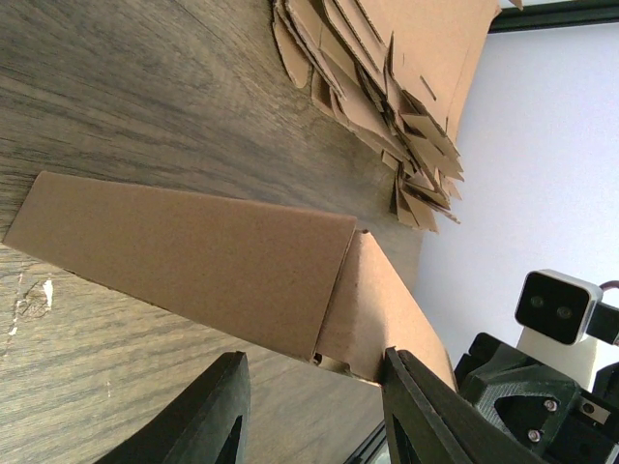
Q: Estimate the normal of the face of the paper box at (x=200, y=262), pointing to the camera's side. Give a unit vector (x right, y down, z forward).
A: (-0.41, -0.35, -0.84)
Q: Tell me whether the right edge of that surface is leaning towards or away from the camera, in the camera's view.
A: Towards
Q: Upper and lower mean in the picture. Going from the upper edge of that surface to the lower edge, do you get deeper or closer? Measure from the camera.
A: Closer
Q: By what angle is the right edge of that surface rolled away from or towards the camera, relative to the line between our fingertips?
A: Towards by 23 deg
